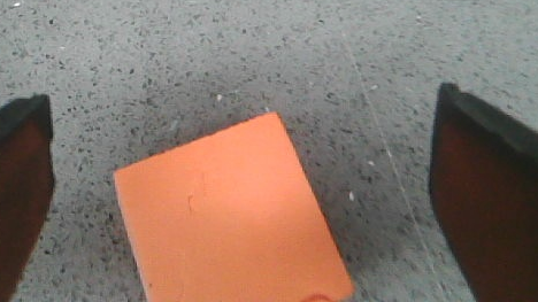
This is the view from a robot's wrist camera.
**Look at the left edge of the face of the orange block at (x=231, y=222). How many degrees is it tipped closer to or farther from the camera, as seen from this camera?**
closer to the camera by 7°

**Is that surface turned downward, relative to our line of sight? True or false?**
false

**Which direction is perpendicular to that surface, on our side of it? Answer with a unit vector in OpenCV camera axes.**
[0.17, -0.29, -0.94]

